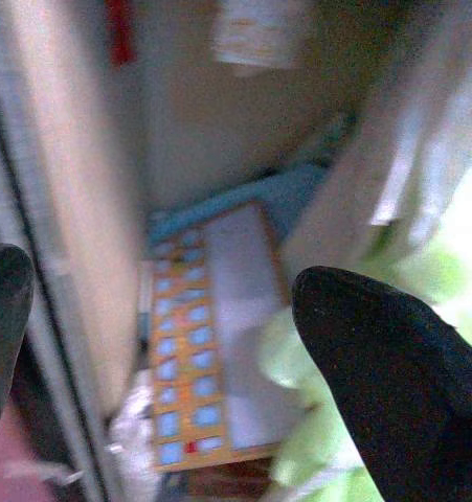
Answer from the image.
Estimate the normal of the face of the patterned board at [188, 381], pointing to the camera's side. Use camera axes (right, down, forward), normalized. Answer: [-0.39, -0.55, -0.74]
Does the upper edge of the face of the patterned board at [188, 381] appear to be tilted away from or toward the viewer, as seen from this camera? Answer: Away.
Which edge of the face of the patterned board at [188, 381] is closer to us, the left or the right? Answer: Right.
